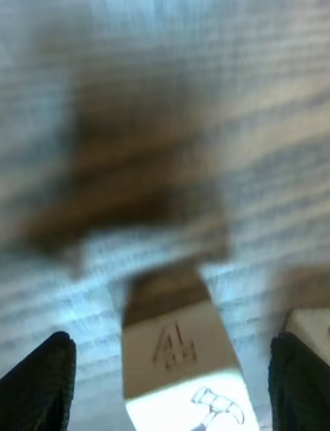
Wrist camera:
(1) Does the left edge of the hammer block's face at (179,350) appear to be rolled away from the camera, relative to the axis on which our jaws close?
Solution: yes
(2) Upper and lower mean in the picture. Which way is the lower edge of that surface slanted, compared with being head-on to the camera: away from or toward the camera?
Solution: toward the camera
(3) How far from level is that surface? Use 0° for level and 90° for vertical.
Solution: 90°
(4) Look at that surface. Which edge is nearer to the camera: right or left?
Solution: the right edge
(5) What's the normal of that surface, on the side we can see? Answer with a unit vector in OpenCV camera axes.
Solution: x=-0.29, y=-0.88, z=-0.37
